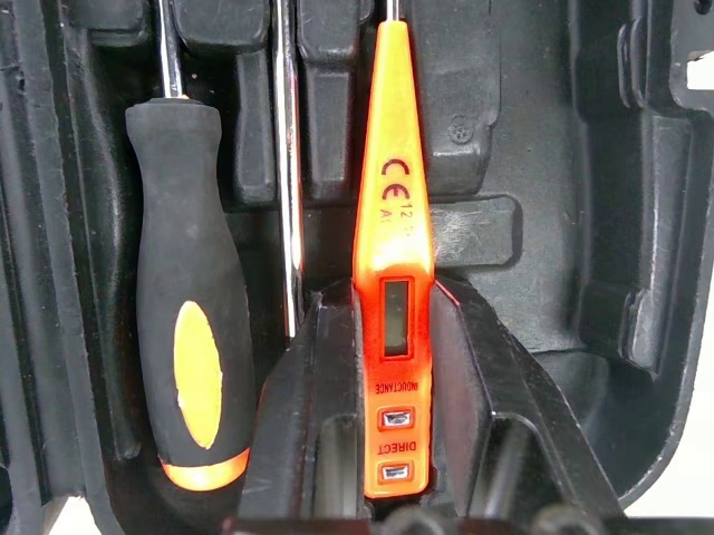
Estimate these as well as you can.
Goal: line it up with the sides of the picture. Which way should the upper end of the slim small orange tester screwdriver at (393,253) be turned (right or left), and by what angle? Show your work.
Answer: Ends: upper (389,0); lower (396,498)
Result: turn it right by 1°
